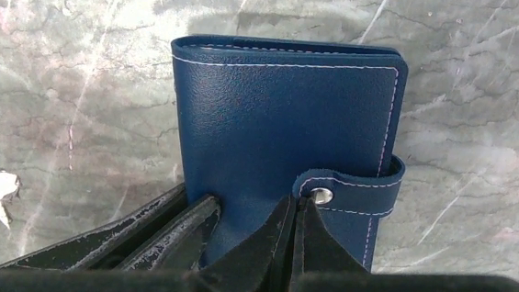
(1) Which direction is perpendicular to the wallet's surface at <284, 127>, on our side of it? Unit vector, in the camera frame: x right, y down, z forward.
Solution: [-0.09, 0.52, -0.85]
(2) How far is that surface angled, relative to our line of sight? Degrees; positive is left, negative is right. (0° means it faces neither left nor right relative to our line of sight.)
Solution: 3
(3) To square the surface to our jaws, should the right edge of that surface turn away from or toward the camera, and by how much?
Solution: turn it 2 deg toward the camera
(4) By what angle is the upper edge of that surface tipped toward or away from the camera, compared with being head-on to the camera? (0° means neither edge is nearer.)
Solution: 29 deg toward
